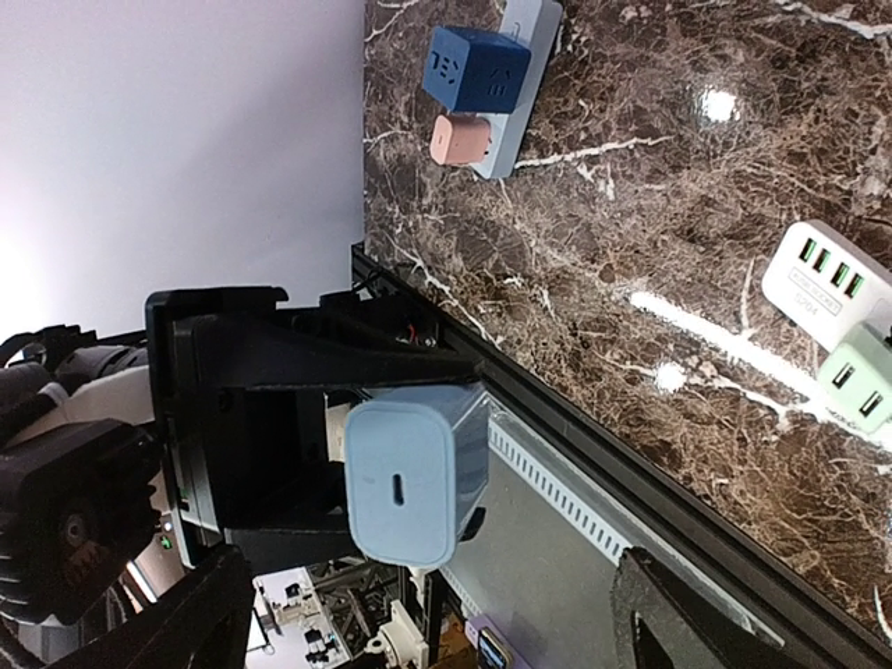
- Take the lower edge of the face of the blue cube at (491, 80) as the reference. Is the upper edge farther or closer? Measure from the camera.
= closer
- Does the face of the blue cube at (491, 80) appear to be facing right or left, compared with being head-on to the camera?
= right
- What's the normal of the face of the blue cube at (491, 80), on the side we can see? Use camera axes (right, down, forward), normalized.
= [0.46, 0.70, -0.54]
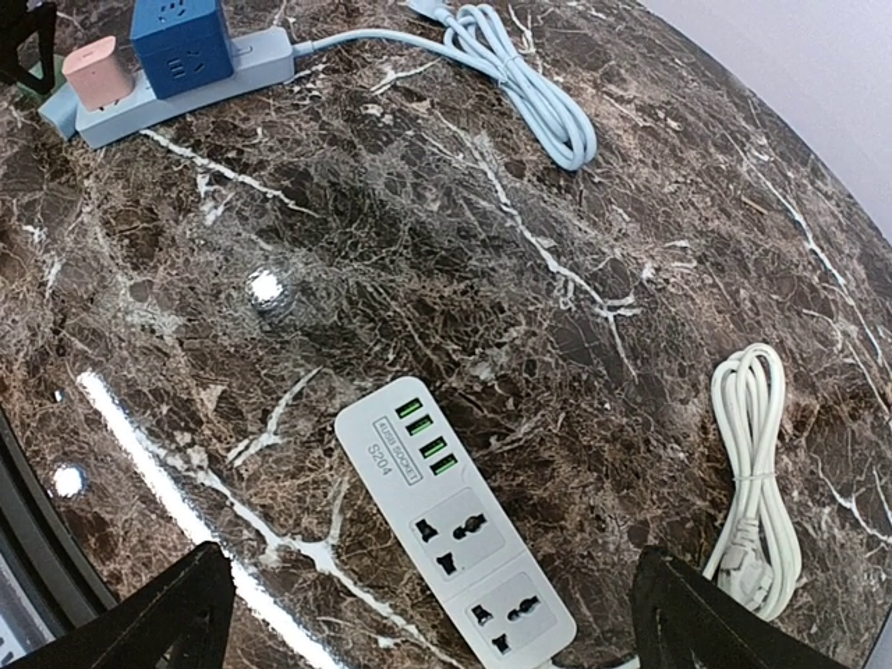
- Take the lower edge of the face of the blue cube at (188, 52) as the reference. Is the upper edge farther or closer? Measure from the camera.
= closer
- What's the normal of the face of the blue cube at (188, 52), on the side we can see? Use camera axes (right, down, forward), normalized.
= [0.34, 0.90, -0.27]
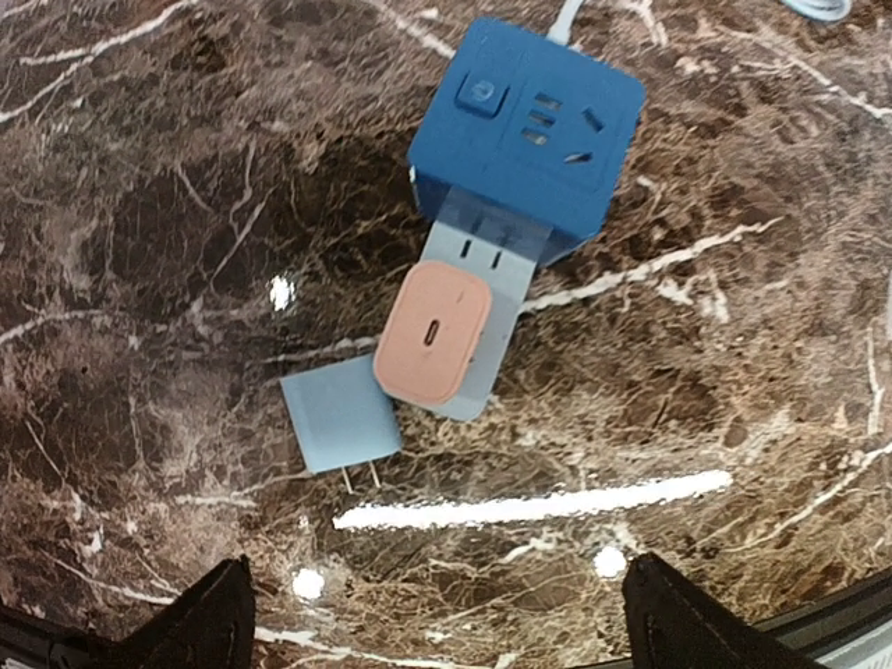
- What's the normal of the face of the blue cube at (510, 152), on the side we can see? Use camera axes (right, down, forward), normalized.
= [-0.01, 0.01, -1.00]
